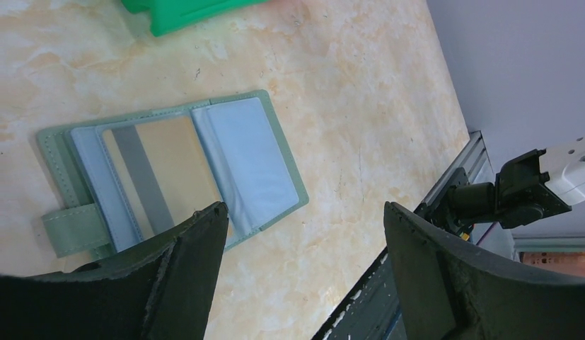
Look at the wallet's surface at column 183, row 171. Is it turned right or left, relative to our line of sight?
right
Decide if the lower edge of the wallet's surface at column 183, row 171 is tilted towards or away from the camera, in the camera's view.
towards
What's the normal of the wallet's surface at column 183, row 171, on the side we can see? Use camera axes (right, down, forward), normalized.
x=0.68, y=-0.20, z=-0.70
